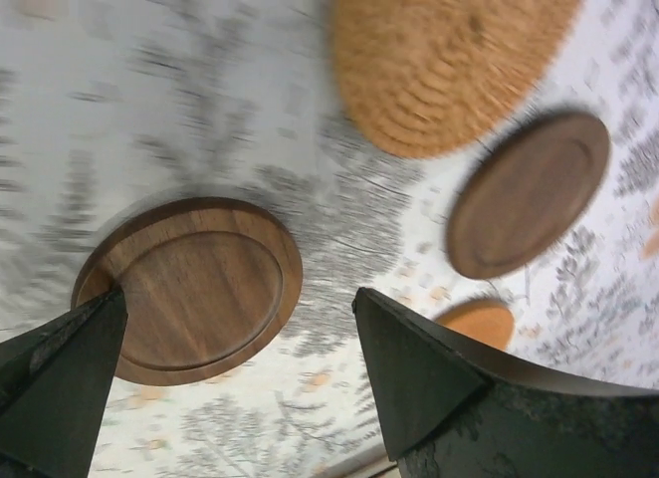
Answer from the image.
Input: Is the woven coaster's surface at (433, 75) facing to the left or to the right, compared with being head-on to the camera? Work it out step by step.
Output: Normal (right, down, forward): (0.45, 0.54, -0.71)
Result: to the right
